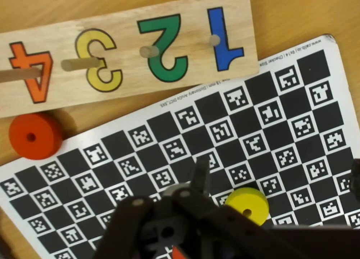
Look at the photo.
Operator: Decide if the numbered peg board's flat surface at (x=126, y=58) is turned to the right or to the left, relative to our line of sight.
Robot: Left
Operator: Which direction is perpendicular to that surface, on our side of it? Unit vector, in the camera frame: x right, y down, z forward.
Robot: [-0.17, 0.32, -0.93]
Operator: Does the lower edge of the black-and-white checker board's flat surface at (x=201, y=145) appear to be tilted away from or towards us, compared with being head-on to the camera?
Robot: Away
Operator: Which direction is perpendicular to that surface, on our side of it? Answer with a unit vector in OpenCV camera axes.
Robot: [-0.17, 0.31, -0.94]
